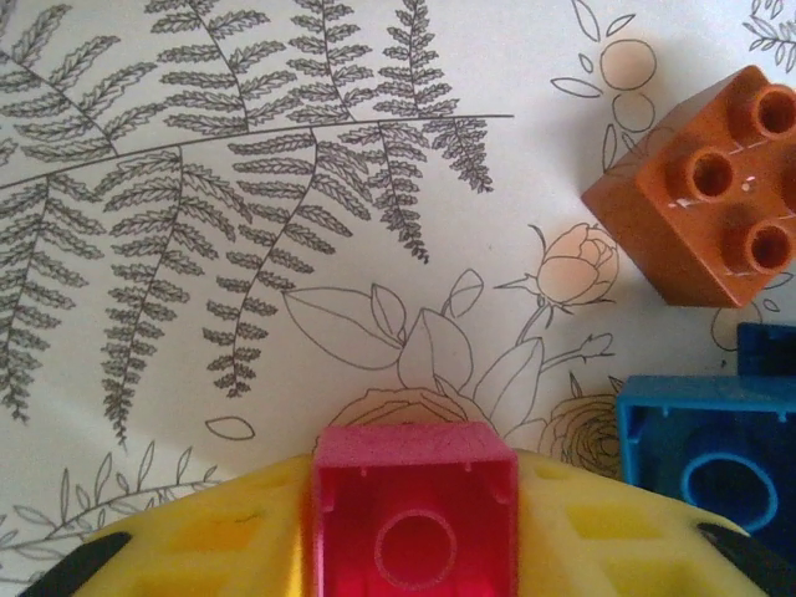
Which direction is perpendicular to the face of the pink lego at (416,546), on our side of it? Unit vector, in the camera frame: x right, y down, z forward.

[0.05, 0.00, -1.00]

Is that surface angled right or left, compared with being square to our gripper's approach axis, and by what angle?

Right by 5 degrees

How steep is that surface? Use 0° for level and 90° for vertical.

3 degrees

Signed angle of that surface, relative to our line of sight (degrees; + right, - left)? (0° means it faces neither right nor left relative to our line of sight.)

5

